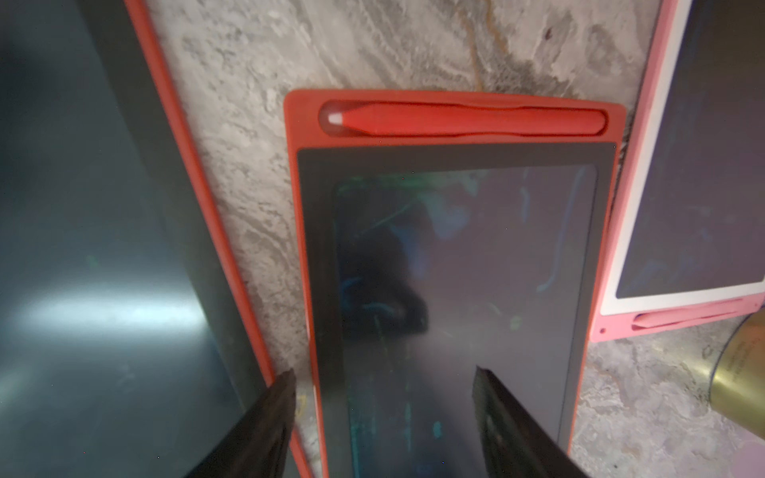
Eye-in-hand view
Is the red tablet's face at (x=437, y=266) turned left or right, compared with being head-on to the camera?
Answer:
right
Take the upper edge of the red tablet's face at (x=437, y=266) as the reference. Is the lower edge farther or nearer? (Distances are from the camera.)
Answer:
farther
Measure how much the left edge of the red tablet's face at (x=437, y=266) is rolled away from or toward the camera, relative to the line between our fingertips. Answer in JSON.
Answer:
{"direction": "toward", "degrees": 19}
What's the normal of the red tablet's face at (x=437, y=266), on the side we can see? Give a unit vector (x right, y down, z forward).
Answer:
[0.32, 0.24, -0.92]
